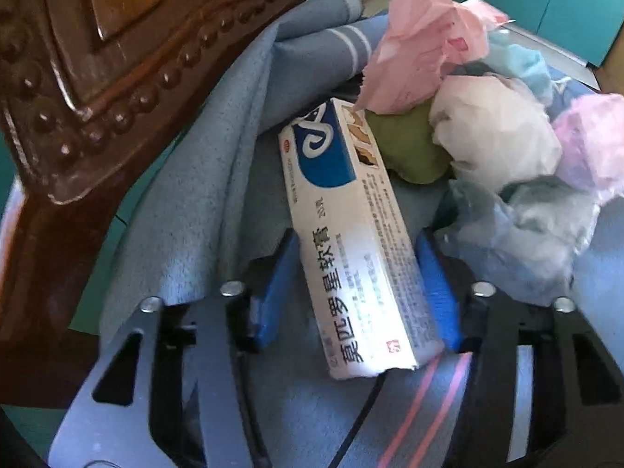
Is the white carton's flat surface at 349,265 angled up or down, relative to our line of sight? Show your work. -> Normal (right, down, forward): x=-0.50, y=-0.27, z=-0.82
Result: up
